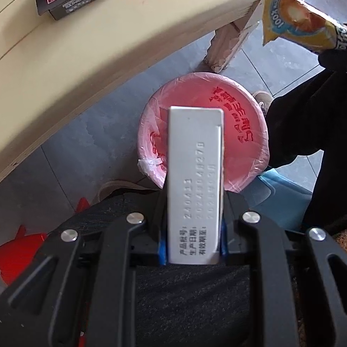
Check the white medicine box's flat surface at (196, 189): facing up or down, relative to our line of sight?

Down

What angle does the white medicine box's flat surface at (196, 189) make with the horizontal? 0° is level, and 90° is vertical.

8°

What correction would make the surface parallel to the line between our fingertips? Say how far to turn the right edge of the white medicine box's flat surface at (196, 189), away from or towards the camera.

Turn it away from the camera by 1°

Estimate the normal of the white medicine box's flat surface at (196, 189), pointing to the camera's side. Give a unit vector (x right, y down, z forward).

(-0.10, 0.11, -0.99)

